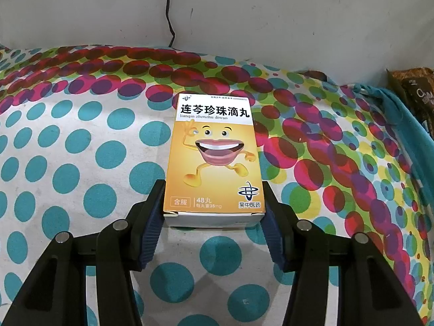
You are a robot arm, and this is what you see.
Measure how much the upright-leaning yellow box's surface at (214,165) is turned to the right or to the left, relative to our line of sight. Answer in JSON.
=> {"direction": "right", "degrees": 6}
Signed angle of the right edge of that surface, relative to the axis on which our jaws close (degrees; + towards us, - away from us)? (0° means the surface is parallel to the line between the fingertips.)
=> -5
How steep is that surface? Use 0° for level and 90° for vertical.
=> 3°
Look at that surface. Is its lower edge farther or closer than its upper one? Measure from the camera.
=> closer
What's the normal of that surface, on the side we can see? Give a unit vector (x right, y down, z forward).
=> [0.11, -0.49, -0.87]
